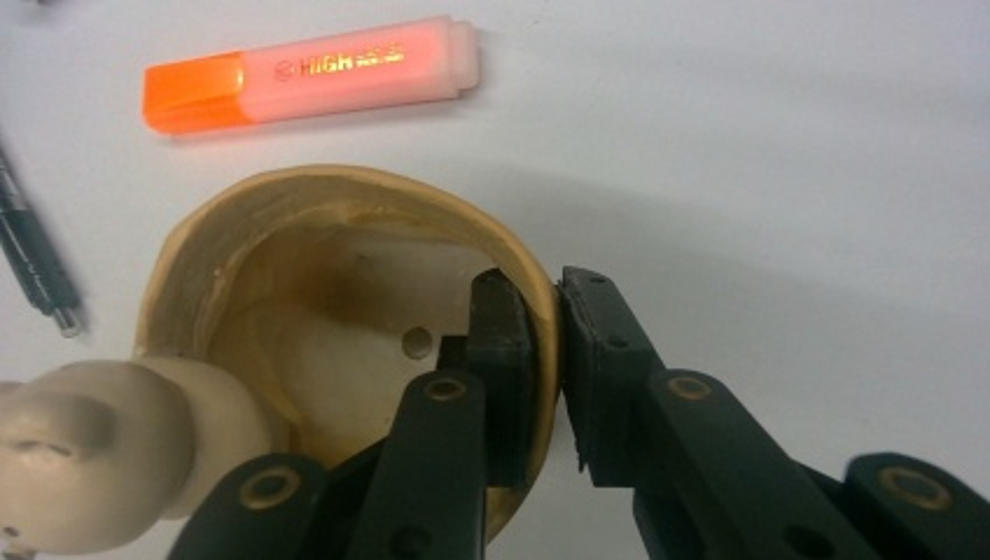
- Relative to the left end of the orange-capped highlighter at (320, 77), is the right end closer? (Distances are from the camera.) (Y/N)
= Y
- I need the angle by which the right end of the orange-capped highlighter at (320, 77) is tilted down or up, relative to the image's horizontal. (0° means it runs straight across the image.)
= 8 degrees up.
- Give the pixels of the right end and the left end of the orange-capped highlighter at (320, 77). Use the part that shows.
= (478, 55) and (138, 102)
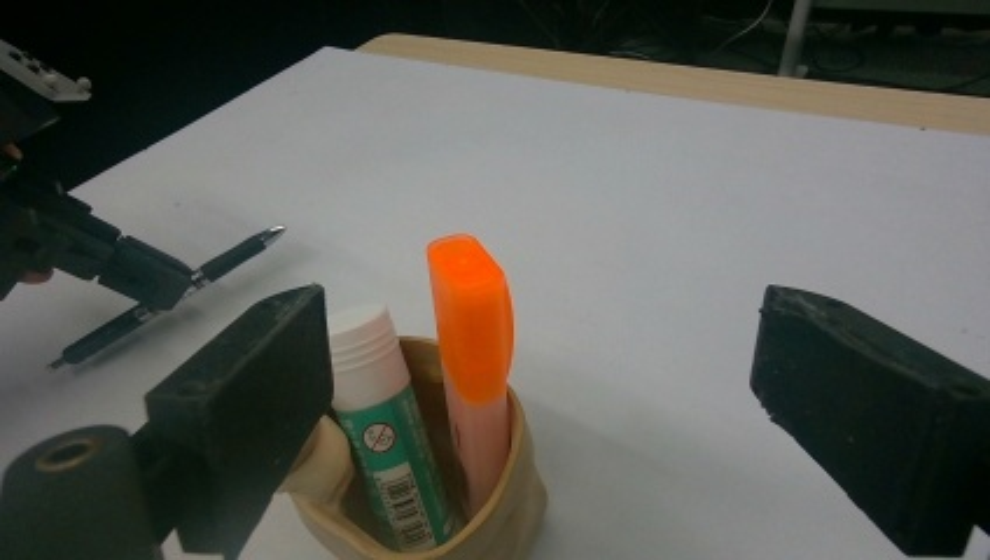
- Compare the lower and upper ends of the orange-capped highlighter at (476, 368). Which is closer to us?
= The upper end.
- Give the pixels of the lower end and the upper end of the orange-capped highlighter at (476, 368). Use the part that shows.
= (487, 515) and (465, 234)
